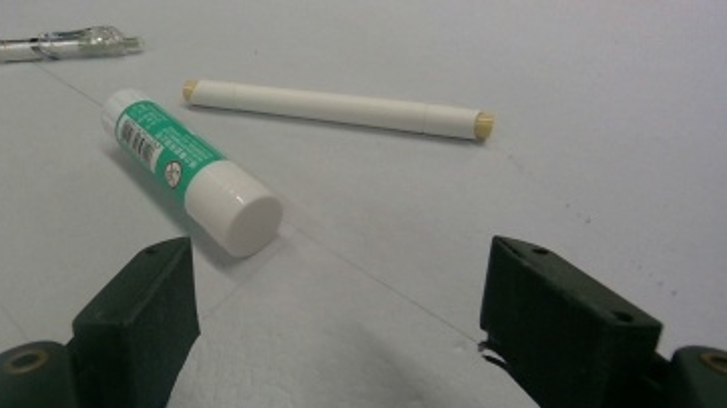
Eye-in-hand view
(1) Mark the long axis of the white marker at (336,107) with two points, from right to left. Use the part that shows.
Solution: (492,125) and (183,90)
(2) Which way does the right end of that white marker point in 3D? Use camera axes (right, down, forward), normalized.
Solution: (0.98, 0.16, -0.09)
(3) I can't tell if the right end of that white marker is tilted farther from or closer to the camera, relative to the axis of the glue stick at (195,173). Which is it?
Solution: farther
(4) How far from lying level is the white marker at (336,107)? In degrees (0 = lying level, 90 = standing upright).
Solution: 0 degrees
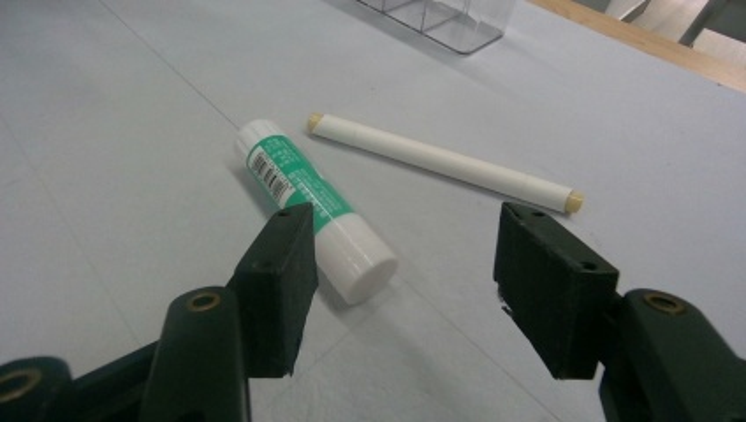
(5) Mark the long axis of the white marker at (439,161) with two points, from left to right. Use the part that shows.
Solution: (308,121) and (581,204)
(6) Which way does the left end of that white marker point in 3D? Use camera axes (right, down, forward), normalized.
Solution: (-0.94, -0.31, 0.16)
